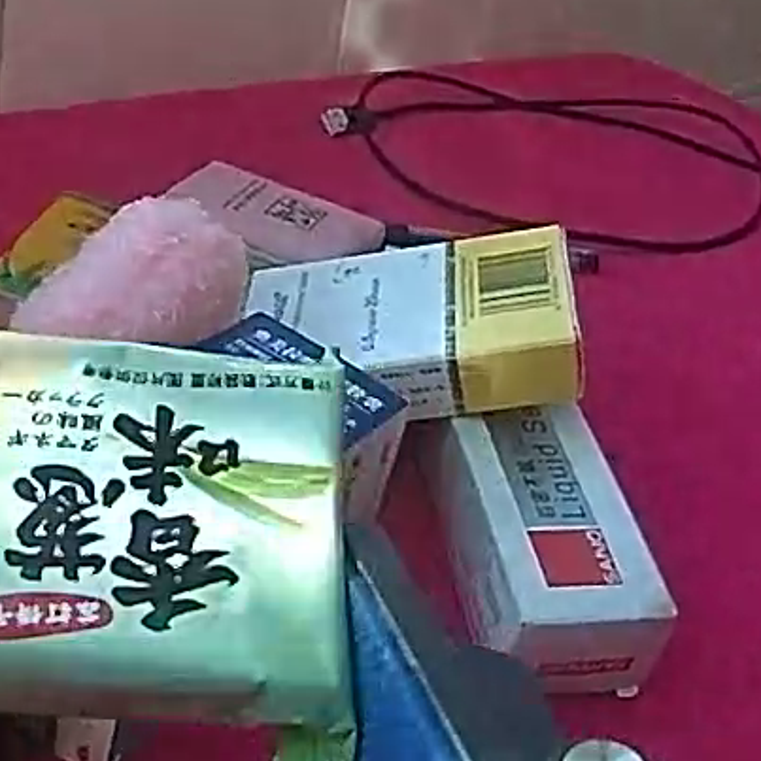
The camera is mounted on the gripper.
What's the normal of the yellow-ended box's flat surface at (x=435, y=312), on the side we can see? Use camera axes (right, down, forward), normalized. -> (-0.19, -0.76, -0.63)
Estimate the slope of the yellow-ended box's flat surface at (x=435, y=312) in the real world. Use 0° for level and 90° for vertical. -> 24°
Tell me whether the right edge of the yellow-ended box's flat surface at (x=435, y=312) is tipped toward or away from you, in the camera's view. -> toward
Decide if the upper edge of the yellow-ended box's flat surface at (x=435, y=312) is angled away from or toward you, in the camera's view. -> away
